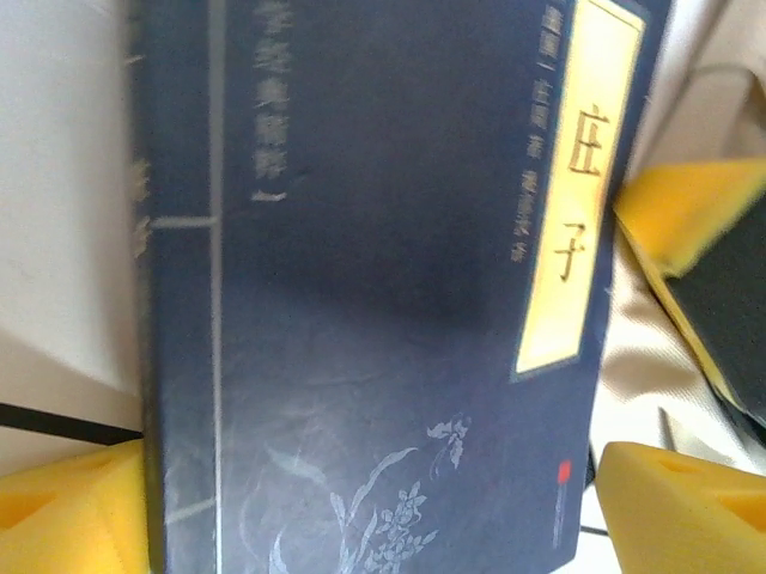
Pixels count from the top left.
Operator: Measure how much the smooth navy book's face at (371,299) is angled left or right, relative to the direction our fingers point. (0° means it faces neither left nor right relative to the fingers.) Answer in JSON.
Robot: {"direction": "right", "degrees": 34}
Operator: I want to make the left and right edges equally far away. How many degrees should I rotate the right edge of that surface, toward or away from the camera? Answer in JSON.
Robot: {"turn": "toward", "degrees": 33}
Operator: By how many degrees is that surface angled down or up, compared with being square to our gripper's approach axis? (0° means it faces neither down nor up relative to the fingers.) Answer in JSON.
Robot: {"direction": "up", "degrees": 11}
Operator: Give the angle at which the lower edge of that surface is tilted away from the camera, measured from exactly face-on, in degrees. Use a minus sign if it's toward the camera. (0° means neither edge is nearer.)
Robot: 16
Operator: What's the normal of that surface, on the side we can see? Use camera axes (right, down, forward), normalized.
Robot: x=0.54, y=0.21, z=-0.81
